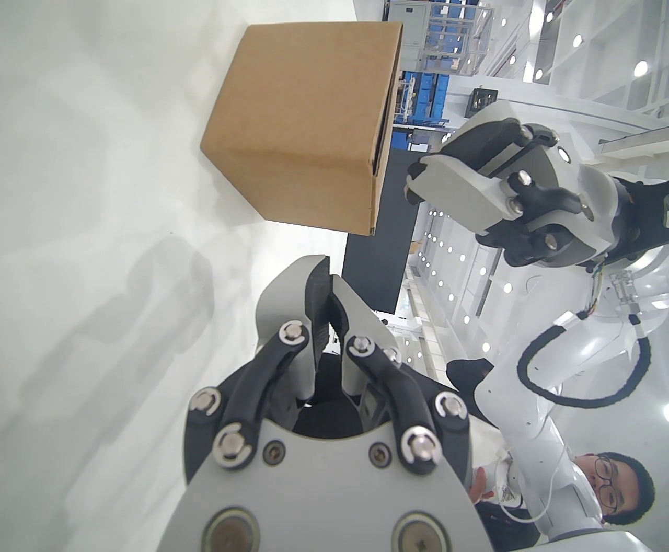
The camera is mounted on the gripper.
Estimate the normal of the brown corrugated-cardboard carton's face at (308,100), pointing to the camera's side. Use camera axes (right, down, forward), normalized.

x=-0.12, y=-0.19, z=-0.98

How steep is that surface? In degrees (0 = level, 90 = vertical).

88 degrees.

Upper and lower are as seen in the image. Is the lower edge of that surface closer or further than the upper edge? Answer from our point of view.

Closer.

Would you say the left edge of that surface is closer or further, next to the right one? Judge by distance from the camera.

Further.

